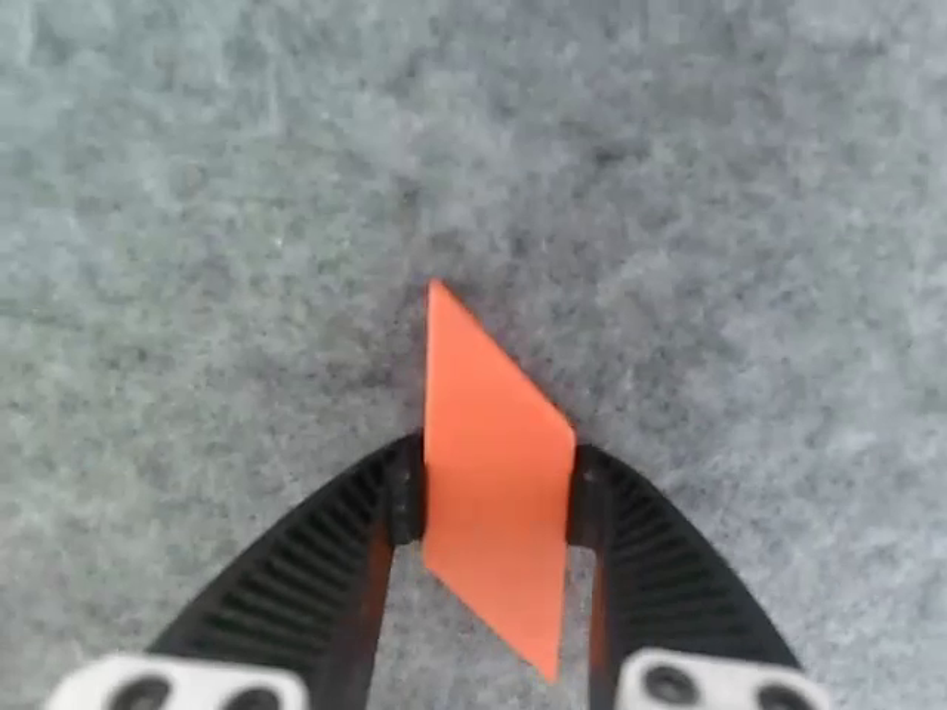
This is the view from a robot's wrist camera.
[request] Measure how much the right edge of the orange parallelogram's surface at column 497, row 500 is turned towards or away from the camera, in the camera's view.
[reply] Towards by 1 deg.
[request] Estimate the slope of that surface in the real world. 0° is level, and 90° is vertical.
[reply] 5 deg.
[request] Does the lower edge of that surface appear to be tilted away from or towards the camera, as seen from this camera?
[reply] Away.
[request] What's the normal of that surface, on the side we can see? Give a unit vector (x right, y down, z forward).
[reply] [-0.04, 0.24, -0.97]
